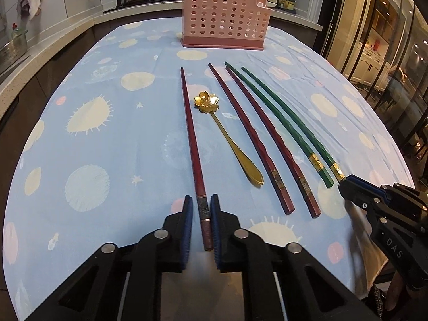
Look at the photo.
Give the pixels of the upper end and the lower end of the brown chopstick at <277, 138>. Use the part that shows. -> <226, 66> and <317, 216>
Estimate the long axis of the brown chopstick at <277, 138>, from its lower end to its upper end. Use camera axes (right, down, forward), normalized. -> (-0.28, -0.82, 0.51)
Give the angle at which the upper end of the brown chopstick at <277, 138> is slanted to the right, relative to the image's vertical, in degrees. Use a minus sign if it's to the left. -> -31
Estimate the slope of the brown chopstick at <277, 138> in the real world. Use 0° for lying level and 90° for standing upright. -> 0 deg.
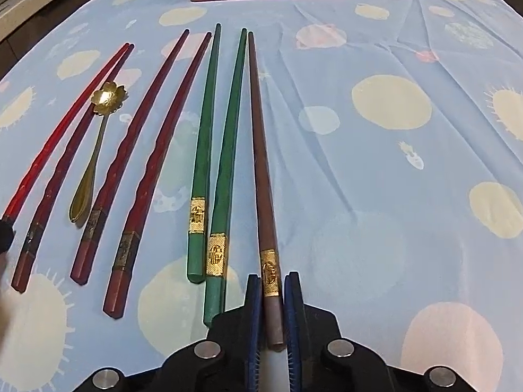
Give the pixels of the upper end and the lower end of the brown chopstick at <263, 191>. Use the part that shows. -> <251, 32> and <277, 351>
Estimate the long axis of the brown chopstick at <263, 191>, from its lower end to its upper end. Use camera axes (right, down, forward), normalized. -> (-0.06, -0.79, 0.61)
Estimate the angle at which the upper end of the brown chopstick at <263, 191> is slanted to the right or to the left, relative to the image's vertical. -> 5 deg left.
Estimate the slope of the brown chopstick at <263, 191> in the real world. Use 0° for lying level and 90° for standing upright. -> 1 deg.
